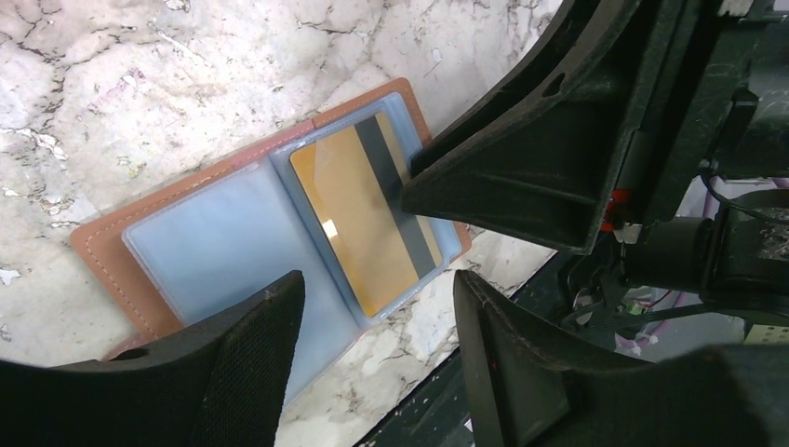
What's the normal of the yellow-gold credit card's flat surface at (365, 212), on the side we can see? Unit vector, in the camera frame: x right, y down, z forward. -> [0.56, 0.04, -0.83]
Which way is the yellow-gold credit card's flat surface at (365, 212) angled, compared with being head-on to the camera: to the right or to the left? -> Right.
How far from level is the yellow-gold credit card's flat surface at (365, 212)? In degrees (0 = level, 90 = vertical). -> 2°.
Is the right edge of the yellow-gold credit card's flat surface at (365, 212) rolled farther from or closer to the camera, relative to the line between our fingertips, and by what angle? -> 34° farther.
